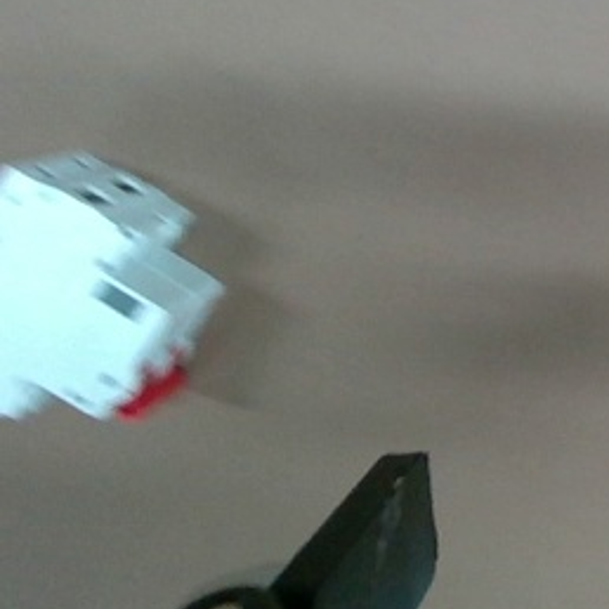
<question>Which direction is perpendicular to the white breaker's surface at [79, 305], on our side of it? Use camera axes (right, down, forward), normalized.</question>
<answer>x=-0.35, y=0.26, z=-0.90</answer>
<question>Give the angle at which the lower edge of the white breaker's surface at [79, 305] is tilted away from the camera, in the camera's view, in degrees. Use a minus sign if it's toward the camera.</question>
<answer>17</answer>
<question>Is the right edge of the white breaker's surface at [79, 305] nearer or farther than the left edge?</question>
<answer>nearer</answer>
